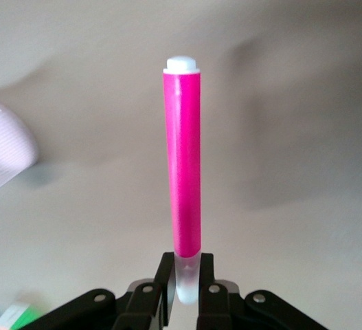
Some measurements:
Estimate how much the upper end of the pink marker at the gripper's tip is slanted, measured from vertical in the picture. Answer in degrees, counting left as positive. 1
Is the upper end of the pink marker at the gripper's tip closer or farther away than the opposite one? closer
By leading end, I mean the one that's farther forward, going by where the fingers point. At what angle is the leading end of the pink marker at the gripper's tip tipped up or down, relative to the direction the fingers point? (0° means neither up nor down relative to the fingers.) down by 70 degrees
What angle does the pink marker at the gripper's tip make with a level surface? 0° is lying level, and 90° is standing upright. 13 degrees
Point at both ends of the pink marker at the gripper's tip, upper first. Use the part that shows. <182, 56> and <188, 303>
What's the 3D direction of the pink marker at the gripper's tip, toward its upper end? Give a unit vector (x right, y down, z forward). x=-0.03, y=-0.91, z=-0.42
